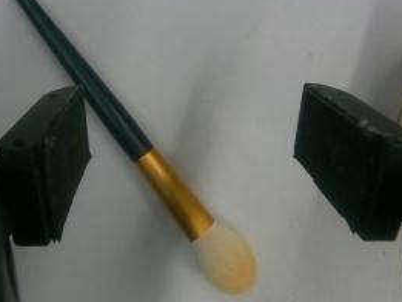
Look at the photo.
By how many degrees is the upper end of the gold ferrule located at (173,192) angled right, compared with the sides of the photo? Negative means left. -37
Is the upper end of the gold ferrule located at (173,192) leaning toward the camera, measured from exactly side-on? Yes
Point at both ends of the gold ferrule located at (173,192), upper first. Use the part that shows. (145,154) and (203,232)
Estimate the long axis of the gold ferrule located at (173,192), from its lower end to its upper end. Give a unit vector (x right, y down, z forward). [-0.59, -0.79, -0.14]
